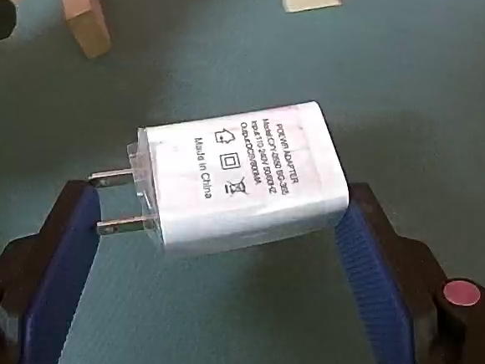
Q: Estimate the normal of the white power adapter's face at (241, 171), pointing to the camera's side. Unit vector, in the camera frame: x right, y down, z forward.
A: x=0.08, y=-0.40, z=-0.92
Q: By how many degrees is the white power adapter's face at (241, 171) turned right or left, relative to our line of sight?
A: right by 5°
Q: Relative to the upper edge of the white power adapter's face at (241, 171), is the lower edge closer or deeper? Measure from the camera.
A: closer
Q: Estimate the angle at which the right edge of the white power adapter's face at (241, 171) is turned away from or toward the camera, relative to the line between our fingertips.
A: away from the camera by 1°
